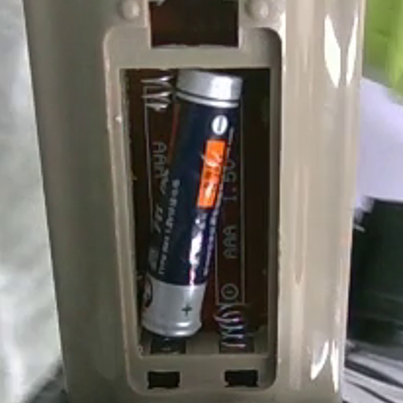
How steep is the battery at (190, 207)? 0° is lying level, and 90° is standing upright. 0 degrees
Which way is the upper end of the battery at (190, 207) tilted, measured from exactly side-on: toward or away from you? Toward
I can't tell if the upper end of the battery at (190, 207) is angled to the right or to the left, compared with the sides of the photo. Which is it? Right
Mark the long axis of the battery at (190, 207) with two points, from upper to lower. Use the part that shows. (217, 72) and (164, 336)
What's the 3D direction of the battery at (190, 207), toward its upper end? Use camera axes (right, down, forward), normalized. [0.20, -0.94, -0.29]
